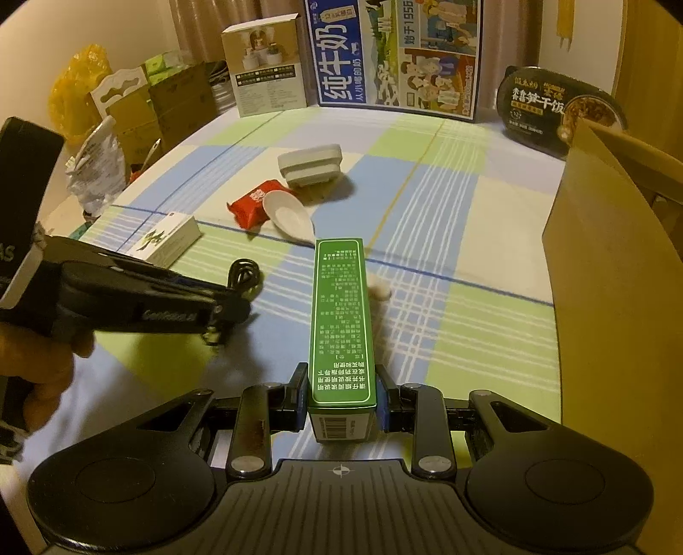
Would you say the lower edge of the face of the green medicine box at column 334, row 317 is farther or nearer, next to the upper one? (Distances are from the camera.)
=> nearer
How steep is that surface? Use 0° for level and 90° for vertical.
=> 2°
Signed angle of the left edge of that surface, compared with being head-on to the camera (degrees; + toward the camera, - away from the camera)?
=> -6
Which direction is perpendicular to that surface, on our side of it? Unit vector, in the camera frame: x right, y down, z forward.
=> (-0.07, -0.67, -0.74)
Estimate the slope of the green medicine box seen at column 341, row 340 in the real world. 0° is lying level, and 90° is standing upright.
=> 0°
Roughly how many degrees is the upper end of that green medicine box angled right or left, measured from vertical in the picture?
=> left by 1°
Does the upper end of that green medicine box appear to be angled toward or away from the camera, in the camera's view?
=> away from the camera
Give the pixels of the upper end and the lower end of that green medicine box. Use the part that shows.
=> column 338, row 238 and column 343, row 441
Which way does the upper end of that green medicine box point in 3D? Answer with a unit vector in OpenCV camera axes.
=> (-0.02, -0.75, 0.66)
